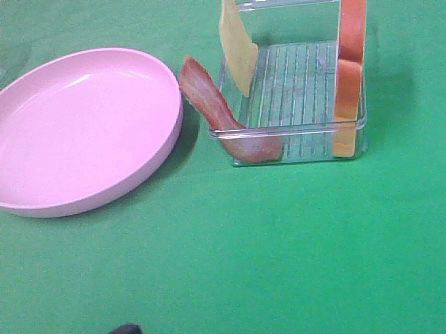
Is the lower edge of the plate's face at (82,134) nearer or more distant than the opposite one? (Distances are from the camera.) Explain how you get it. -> Normal (right, down, forward): x=-0.24, y=-0.62, z=-0.74
Result: nearer
